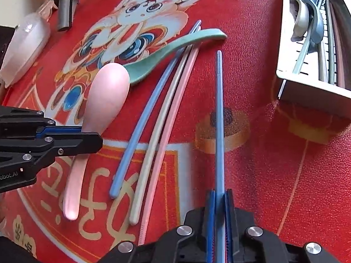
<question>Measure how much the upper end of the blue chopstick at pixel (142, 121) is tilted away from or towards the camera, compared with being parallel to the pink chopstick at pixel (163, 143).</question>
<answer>3° towards</answer>
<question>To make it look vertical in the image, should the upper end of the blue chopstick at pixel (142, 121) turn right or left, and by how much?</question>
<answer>Turn it 25° left</answer>
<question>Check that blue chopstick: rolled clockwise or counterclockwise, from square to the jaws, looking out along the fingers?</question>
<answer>Clockwise</answer>
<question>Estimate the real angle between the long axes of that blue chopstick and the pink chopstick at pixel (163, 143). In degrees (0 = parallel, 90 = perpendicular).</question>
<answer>6°</answer>
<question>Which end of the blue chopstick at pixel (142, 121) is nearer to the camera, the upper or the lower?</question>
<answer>Lower</answer>
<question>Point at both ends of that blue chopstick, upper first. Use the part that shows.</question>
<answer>(182, 47) and (112, 198)</answer>
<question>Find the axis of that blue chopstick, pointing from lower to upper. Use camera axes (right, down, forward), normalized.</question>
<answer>[0.37, -0.89, 0.27]</answer>
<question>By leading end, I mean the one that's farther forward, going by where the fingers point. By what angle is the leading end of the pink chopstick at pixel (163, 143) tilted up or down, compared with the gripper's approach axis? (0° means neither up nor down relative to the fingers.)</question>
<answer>59° up</answer>
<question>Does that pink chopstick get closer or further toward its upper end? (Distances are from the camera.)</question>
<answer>Further</answer>
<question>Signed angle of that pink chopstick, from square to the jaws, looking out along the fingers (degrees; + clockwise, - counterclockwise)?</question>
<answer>13</answer>
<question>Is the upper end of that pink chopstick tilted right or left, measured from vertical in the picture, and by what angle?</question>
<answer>16° right</answer>
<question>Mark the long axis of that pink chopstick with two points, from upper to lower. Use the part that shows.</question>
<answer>(197, 44) and (140, 245)</answer>
